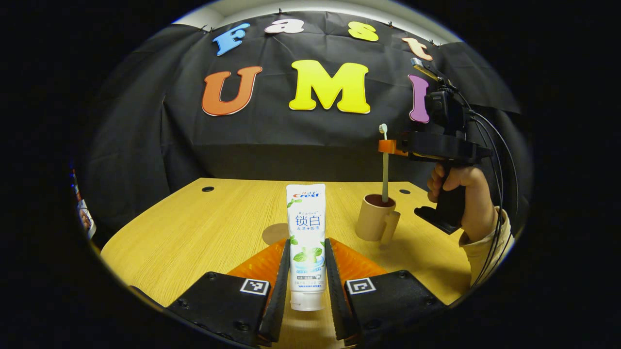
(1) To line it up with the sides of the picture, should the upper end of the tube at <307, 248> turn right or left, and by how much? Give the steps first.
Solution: Ends: upper <307, 184>; lower <307, 311>
Result: 0 degrees
